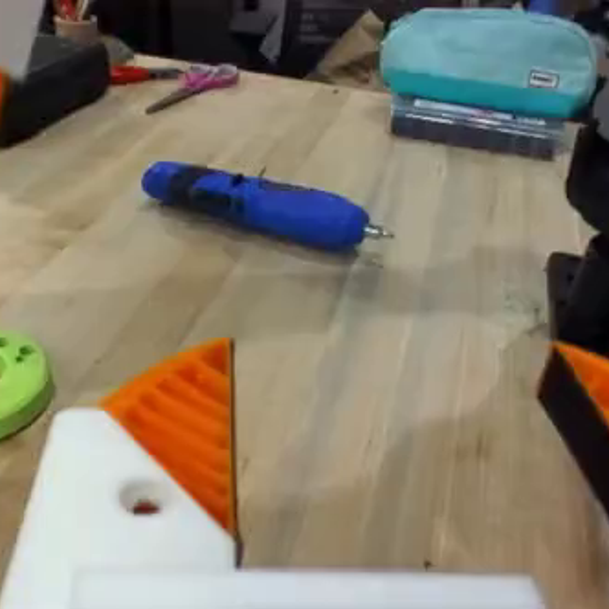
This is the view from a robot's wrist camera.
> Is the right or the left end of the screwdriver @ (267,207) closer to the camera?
Right
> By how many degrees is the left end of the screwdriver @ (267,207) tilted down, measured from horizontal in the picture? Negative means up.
-15
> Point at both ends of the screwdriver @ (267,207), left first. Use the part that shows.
(143,173) and (391,241)
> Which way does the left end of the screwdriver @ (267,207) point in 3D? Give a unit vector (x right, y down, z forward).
(-0.92, -0.30, 0.26)
